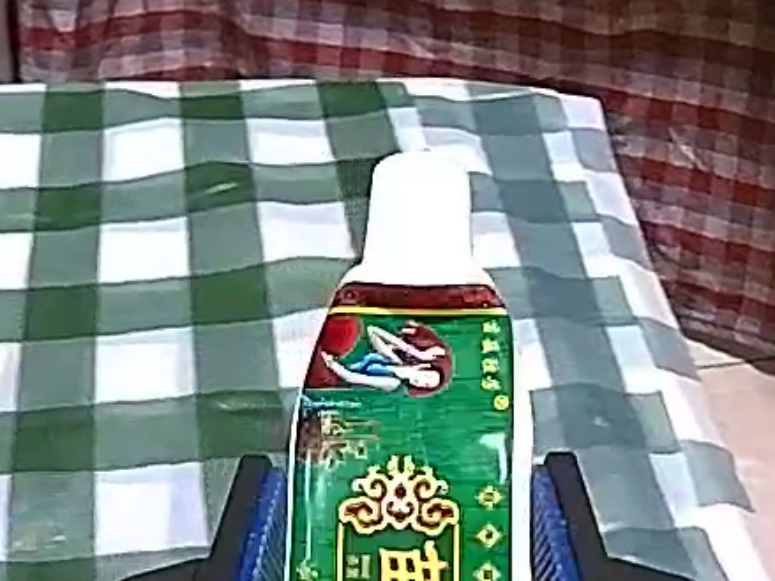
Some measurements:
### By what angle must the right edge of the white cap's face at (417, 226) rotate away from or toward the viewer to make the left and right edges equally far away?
turn it 3° away from the viewer

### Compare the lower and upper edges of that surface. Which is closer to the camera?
the lower edge

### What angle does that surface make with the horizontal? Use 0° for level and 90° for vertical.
16°

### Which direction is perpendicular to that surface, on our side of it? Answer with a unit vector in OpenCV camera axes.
(-0.07, -0.51, -0.86)

